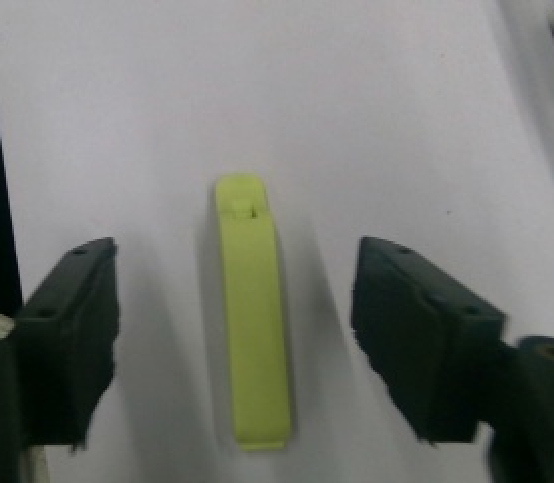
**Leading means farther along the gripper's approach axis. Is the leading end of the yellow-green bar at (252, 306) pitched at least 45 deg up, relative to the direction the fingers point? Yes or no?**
yes

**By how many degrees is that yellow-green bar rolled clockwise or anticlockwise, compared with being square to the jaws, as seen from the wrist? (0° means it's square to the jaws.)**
5 deg anticlockwise

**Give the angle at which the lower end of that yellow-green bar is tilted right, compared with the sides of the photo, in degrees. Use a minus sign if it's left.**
5

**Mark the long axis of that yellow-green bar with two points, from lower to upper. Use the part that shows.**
(265, 449) and (240, 174)

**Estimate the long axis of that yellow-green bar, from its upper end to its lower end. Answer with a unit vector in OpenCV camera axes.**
x=0.10, y=0.99, z=-0.09

